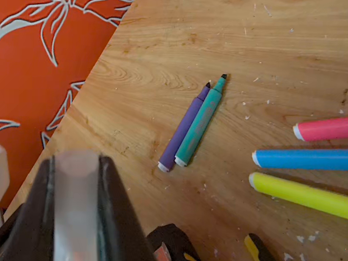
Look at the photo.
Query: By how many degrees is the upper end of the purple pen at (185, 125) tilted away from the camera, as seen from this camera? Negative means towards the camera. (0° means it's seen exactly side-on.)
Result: 6
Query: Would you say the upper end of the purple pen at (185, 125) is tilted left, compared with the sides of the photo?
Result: no
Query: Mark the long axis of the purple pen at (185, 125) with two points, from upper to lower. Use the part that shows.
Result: (209, 82) and (160, 169)
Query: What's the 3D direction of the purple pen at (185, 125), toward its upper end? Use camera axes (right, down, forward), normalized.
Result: x=0.54, y=-0.84, z=0.08
